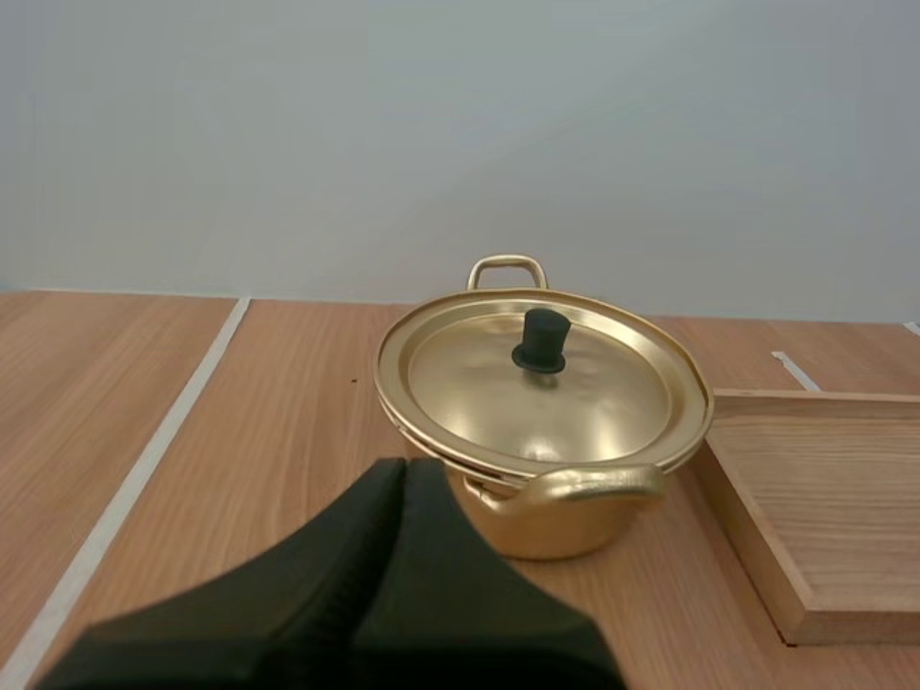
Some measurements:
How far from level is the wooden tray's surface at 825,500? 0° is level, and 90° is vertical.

0°.

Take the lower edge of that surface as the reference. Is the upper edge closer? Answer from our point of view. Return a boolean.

False

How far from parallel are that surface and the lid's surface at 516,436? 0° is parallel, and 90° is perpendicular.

1°.

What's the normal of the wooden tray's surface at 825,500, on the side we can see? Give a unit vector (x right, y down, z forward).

x=0.06, y=-0.85, z=-0.52

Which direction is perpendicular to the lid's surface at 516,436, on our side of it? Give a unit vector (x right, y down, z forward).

x=0.05, y=-0.86, z=-0.51

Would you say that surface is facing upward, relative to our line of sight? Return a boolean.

True

